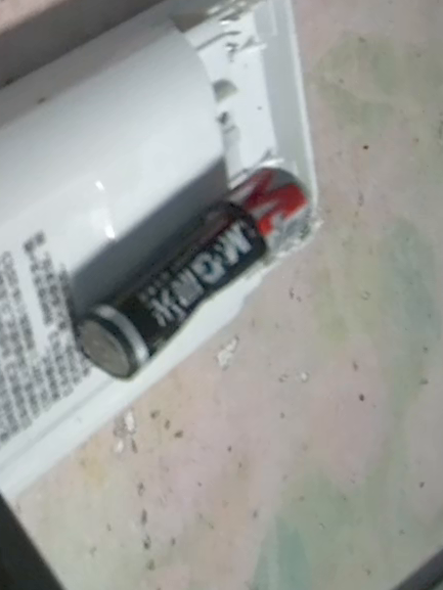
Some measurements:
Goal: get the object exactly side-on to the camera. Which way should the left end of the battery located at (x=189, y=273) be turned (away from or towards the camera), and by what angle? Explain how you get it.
Ends: left (x=90, y=361); right (x=295, y=179)
Axis, right to left (right, down, forward): x=-0.54, y=0.53, z=-0.65
Result: Turn it away from the camera by 42 deg.
